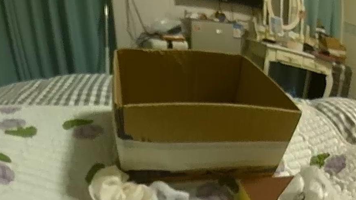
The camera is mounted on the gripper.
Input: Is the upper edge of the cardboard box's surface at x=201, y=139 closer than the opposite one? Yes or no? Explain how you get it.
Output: Normal (right, down, forward): (0.23, 0.45, -0.86)
Result: yes
